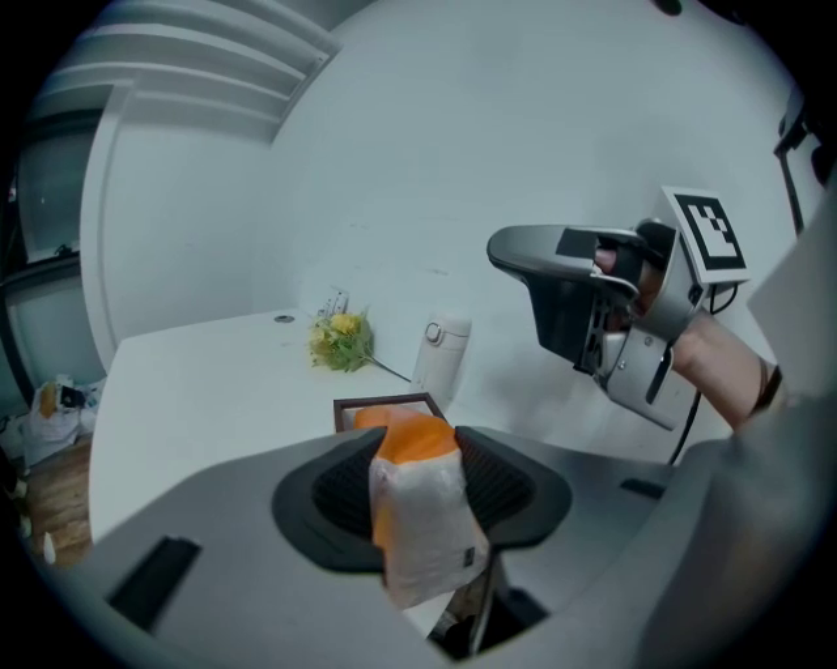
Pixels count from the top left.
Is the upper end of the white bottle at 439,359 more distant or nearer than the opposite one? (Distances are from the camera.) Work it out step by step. Ends: upper 452,314; lower 425,405
Axis, lower to upper (right, down, forward): [0.20, -0.88, -0.43]
Result: Nearer
